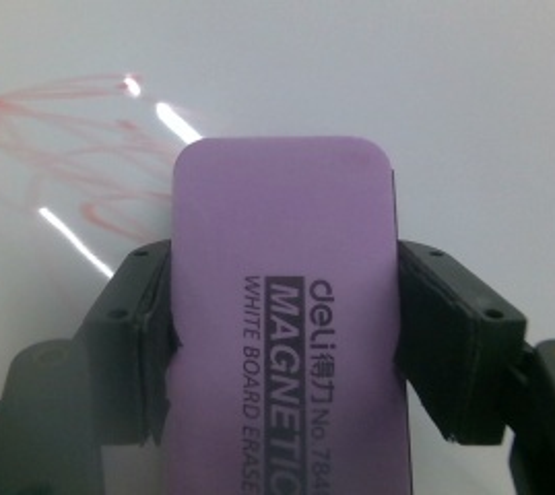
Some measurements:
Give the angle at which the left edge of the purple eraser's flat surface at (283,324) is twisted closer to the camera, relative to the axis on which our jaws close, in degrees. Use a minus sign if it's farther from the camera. -2
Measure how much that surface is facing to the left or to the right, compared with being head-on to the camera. To the right by 3°
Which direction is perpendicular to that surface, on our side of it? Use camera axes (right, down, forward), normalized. x=0.05, y=-0.13, z=-0.99
